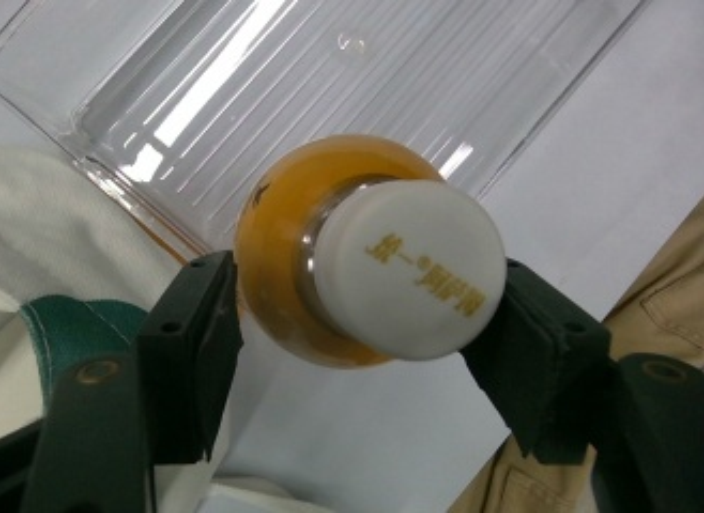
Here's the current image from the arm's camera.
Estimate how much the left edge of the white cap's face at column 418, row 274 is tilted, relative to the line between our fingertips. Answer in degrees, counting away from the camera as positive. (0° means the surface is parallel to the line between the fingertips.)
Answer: -8
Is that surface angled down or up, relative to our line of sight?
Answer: down
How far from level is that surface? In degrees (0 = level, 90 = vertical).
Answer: 3 deg
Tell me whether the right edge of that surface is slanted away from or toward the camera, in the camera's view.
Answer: away
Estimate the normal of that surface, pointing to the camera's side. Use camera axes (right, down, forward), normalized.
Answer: x=0.24, y=0.15, z=-0.96
